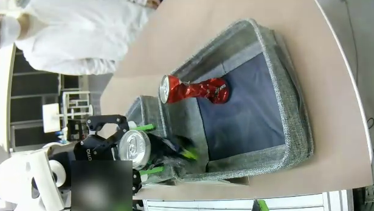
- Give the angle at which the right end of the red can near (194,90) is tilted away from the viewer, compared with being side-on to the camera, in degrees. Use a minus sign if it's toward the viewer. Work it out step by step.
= Ends: right (229,91); left (159,90)
Axis, left to right (right, down, forward): [0.89, -0.03, 0.45]
Result: 29
